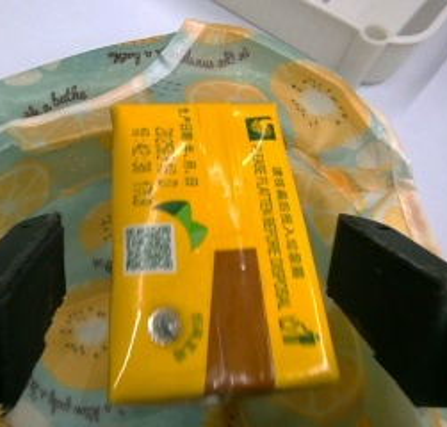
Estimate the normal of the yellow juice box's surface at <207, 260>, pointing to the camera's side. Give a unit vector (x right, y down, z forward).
[0.16, -0.41, -0.90]
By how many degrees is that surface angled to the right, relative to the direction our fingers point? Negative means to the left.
1
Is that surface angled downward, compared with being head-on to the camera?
No.
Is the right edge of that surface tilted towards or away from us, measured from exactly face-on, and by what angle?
7 degrees away.
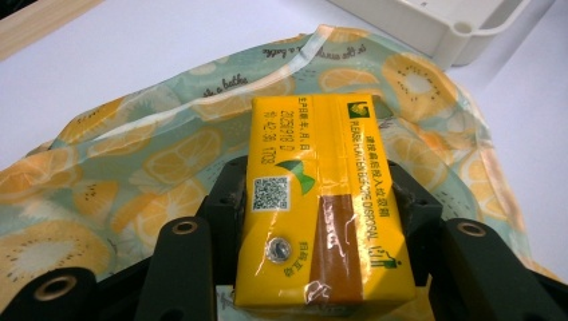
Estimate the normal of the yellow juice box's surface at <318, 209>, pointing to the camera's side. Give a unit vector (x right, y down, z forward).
[0.00, -0.53, -0.85]
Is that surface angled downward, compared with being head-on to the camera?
No.
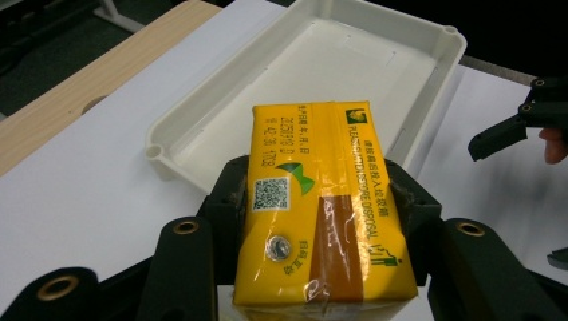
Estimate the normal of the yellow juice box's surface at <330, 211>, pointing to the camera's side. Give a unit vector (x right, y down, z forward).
[0.06, -0.61, -0.79]
